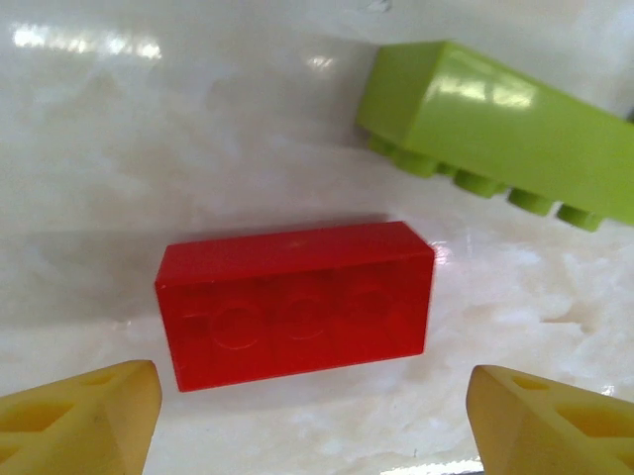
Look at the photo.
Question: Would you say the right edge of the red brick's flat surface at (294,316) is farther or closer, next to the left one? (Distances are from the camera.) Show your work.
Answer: Normal (right, down, forward): [0.20, 0.38, -0.91]
Result: farther

